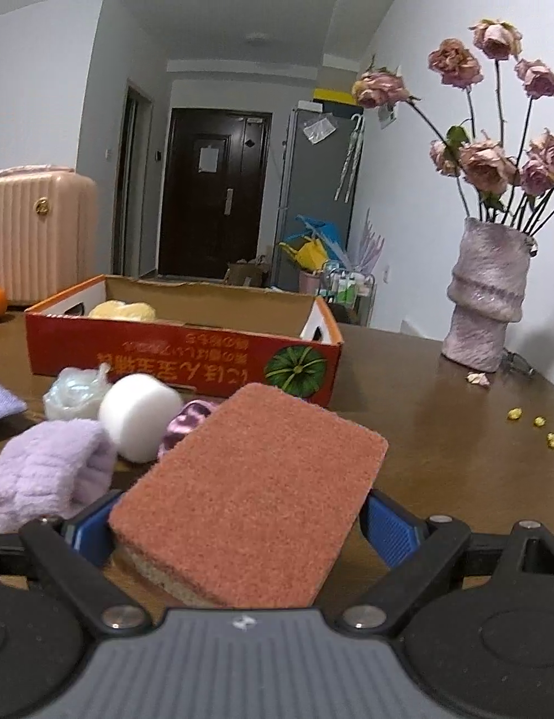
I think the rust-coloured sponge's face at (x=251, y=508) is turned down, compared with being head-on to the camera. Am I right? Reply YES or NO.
NO
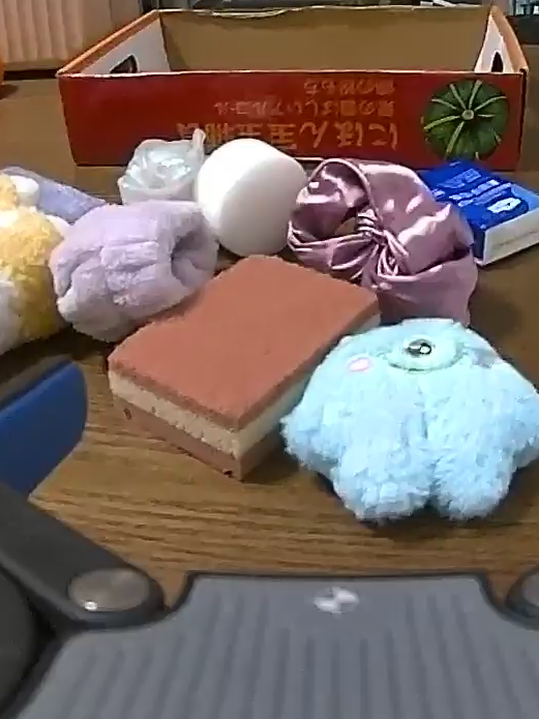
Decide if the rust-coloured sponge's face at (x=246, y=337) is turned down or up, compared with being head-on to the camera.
up
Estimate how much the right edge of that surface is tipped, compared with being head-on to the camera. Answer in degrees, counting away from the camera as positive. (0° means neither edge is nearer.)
-8
